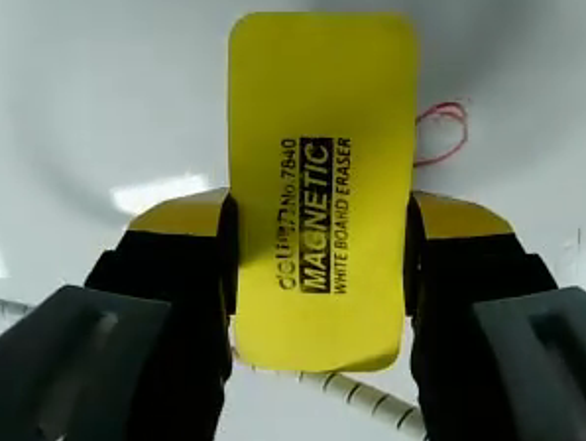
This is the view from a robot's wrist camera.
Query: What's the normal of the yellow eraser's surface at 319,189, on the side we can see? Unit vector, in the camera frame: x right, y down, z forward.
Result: (-0.08, 0.31, -0.95)
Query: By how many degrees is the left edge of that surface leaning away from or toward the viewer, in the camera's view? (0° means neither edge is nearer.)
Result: 1 degree away.
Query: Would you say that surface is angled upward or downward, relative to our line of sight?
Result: Down.
